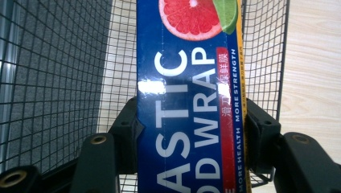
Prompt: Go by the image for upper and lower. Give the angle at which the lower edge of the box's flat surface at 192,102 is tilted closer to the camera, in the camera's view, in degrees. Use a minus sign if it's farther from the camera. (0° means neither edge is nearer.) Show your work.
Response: Normal (right, down, forward): x=-0.02, y=-0.05, z=-1.00
Result: 1

